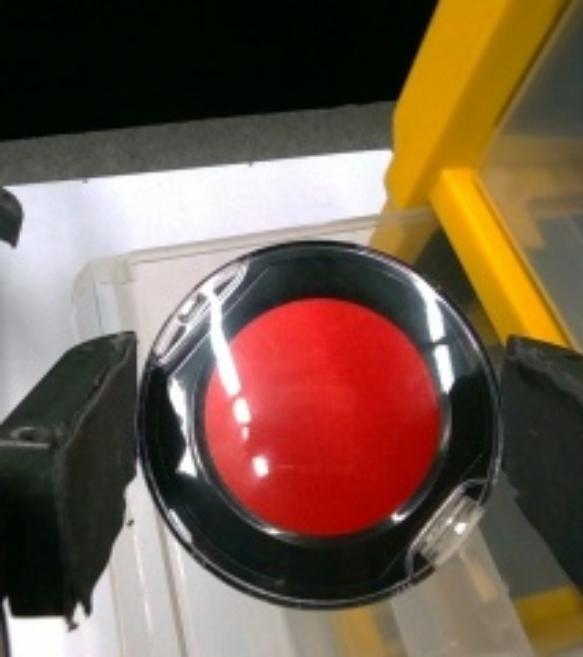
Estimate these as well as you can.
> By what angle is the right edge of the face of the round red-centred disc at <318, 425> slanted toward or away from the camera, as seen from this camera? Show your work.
Normal (right, down, forward): [0.07, -0.20, -0.98]
Result: 6° away from the camera
